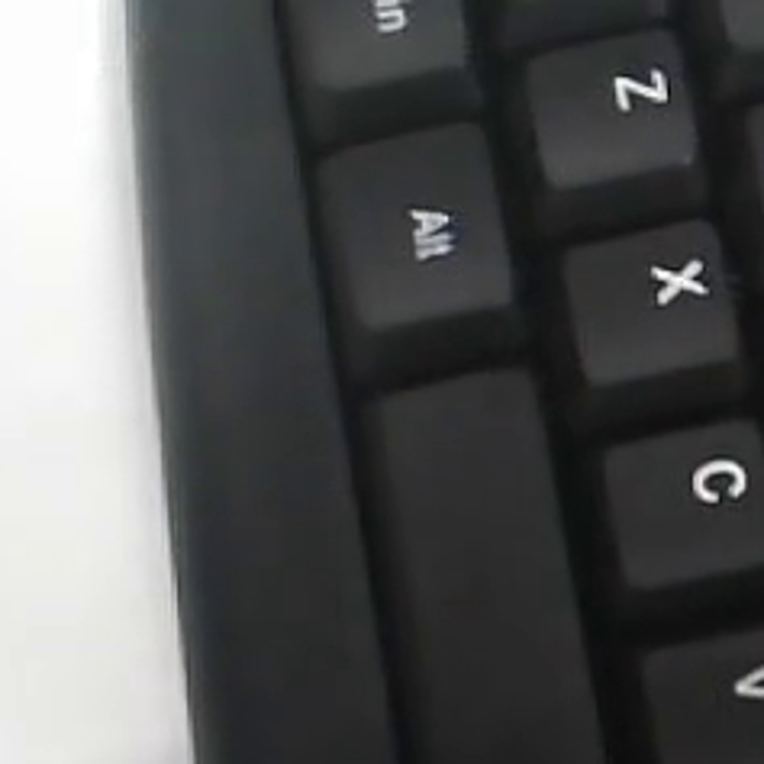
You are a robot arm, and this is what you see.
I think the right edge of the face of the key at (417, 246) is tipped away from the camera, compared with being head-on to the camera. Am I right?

No.

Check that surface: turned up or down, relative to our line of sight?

Up.

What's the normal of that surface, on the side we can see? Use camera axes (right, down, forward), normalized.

x=-0.36, y=-0.33, z=-0.87

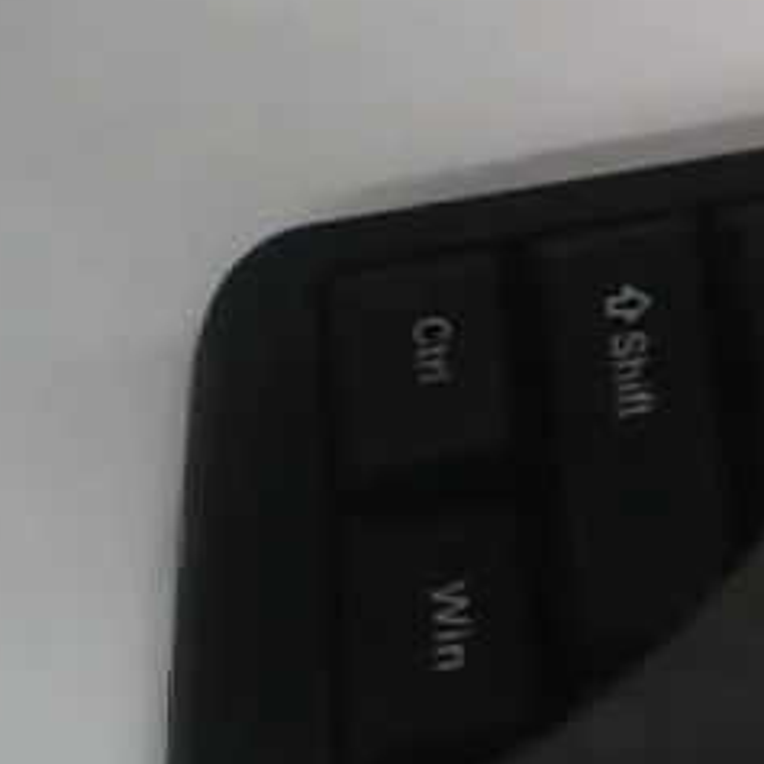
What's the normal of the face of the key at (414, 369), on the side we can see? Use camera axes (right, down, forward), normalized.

x=-0.42, y=-0.24, z=-0.87

